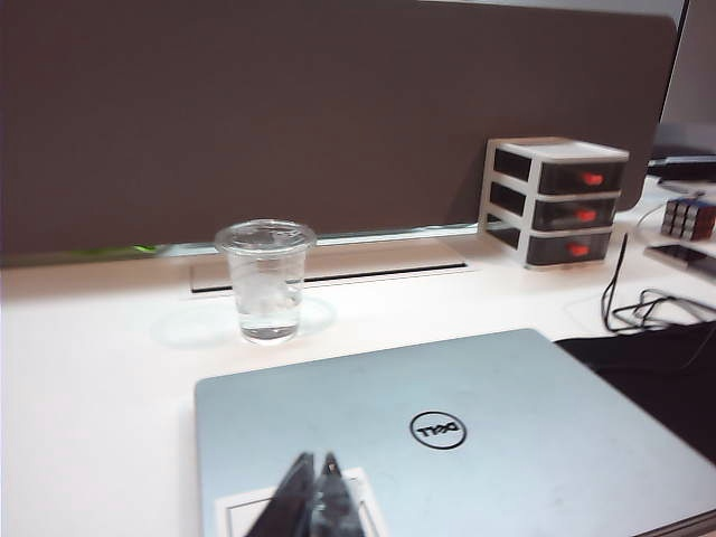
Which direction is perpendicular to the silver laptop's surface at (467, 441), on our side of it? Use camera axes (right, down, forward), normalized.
[0.04, -0.93, -0.37]
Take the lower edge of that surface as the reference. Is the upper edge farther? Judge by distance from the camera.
yes
